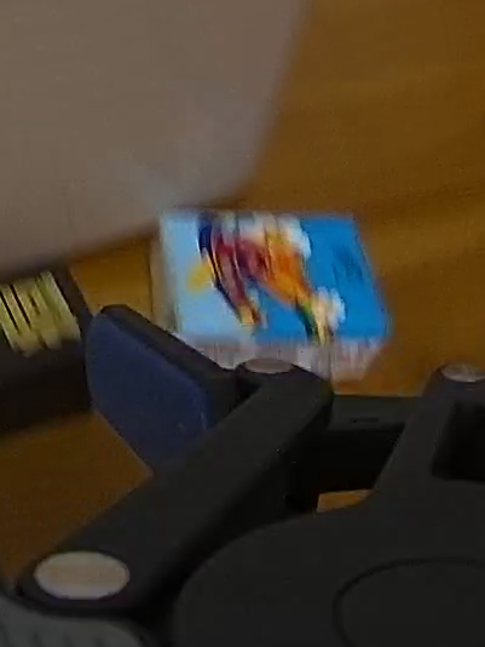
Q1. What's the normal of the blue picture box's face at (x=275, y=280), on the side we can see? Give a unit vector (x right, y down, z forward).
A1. (0.24, -0.62, -0.75)

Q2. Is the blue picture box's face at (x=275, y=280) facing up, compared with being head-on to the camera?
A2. Yes

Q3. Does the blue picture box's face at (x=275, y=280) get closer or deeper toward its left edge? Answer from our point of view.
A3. Closer

